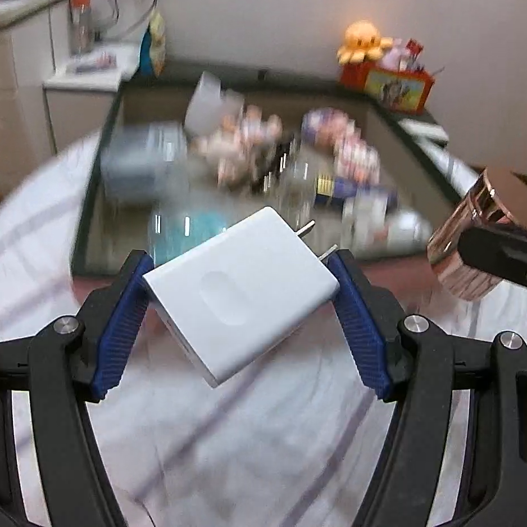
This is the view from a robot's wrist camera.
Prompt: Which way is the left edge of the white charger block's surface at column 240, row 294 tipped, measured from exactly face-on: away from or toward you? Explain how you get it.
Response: Normal (right, down, forward): [0.20, -0.42, -0.88]
Result: toward

